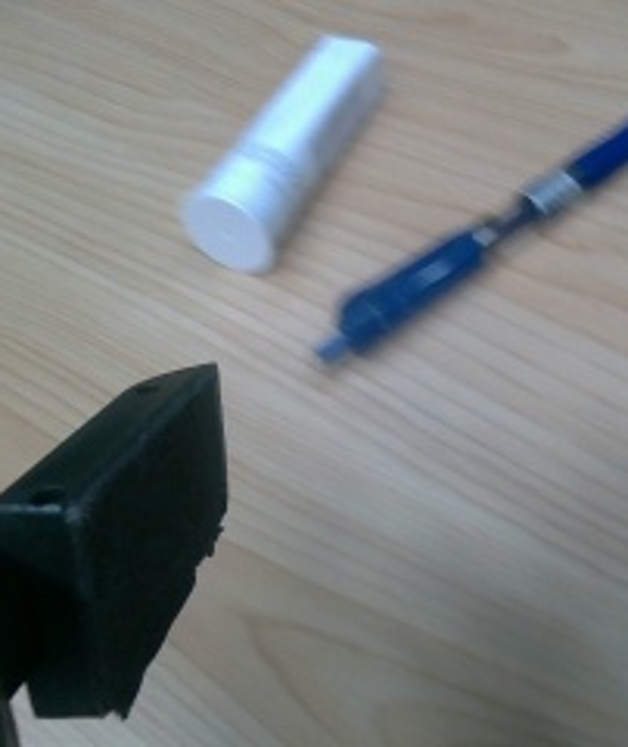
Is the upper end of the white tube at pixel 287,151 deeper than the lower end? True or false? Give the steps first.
Ends: upper 365,37; lower 214,260
Axis, lower to upper (right, down, forward): x=0.38, y=-0.78, z=0.49
Result: True.
